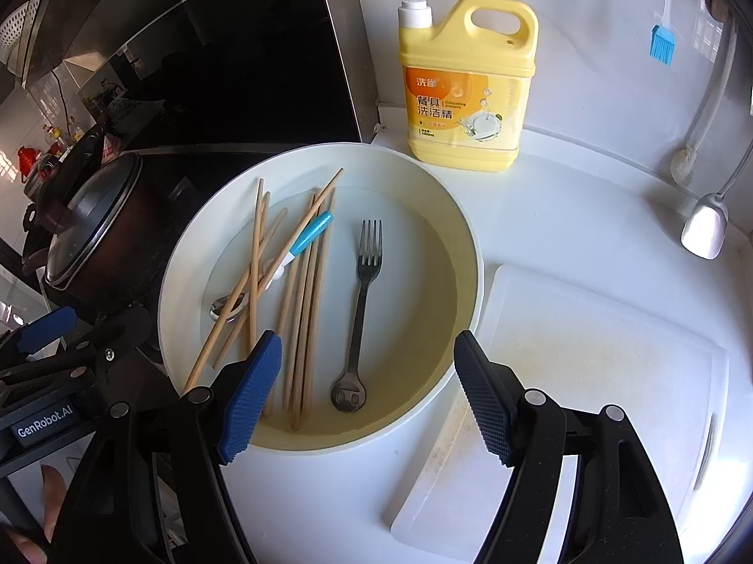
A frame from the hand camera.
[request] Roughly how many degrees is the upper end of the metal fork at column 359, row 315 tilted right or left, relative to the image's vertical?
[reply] 9 degrees right
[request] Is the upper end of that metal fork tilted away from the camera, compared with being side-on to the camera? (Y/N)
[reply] Y
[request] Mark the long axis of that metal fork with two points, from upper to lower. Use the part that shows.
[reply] column 375, row 219 and column 344, row 411
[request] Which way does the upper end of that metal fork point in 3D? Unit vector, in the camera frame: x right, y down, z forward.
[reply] x=0.13, y=-0.90, z=0.41
